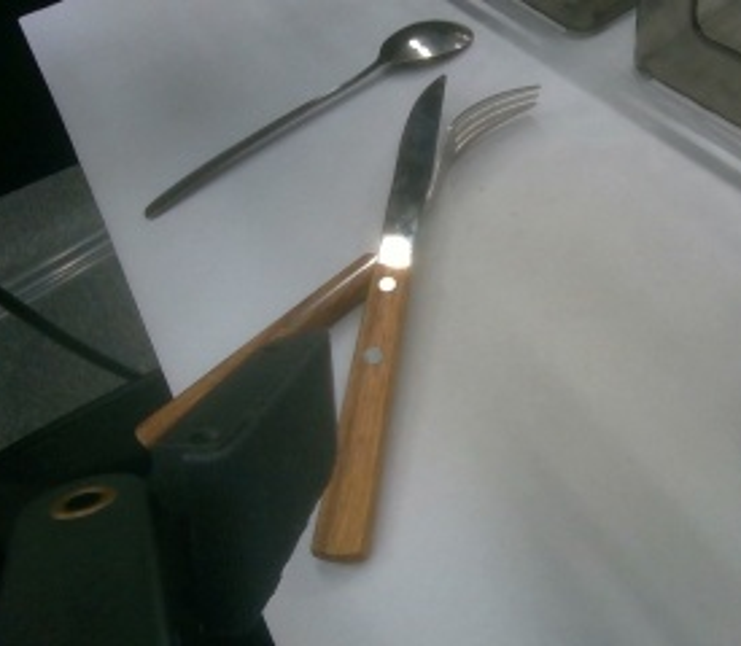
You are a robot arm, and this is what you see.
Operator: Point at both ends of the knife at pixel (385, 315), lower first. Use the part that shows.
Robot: (336, 560) and (434, 74)
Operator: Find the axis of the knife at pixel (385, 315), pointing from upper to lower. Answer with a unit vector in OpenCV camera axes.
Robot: [-0.18, 0.86, -0.48]
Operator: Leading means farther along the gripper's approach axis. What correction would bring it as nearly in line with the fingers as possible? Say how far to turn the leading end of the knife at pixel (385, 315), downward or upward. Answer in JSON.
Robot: {"turn": "down", "degrees": 42}
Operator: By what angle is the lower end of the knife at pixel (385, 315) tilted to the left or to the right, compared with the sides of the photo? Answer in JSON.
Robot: {"direction": "left", "degrees": 11}
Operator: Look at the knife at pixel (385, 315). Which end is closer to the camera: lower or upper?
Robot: The lower end
